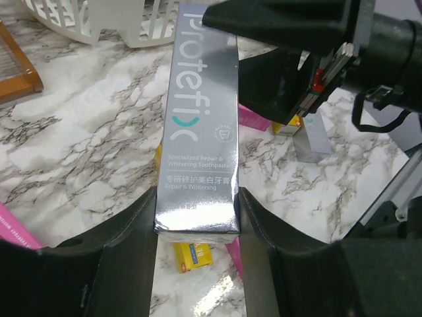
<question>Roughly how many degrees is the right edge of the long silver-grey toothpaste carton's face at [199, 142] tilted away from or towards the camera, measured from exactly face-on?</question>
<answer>0°.</answer>
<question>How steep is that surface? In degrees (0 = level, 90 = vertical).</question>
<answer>16°.</answer>
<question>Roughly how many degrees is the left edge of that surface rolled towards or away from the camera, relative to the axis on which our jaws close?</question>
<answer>3° towards.</answer>
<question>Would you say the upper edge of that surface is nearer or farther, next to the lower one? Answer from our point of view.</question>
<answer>Farther.</answer>
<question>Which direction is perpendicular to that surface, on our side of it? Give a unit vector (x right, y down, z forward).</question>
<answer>(0.05, -0.44, -0.90)</answer>
